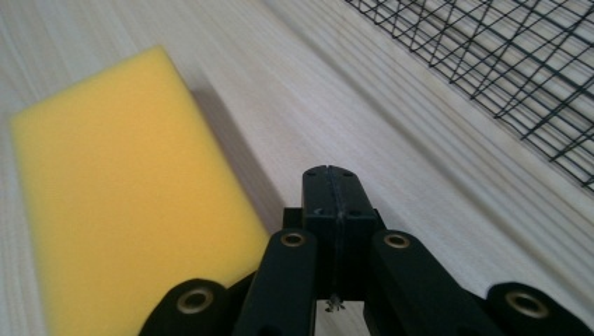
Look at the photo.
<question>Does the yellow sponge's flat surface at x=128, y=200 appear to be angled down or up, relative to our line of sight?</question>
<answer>Up</answer>
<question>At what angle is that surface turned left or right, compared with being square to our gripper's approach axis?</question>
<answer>Left by 9 degrees</answer>
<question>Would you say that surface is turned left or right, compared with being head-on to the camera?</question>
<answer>Left</answer>
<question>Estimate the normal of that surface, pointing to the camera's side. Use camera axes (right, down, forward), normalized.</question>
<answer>(-0.10, -0.41, -0.91)</answer>
